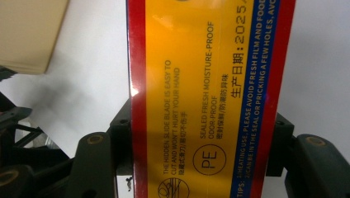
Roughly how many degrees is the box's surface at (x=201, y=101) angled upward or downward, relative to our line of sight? down by 15°
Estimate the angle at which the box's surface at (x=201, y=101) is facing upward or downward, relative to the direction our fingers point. up by 3°
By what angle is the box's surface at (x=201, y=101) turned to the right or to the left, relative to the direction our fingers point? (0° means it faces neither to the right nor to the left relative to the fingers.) left by 3°
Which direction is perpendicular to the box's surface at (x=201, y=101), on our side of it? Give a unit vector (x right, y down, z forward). (-0.05, 0.25, -0.97)
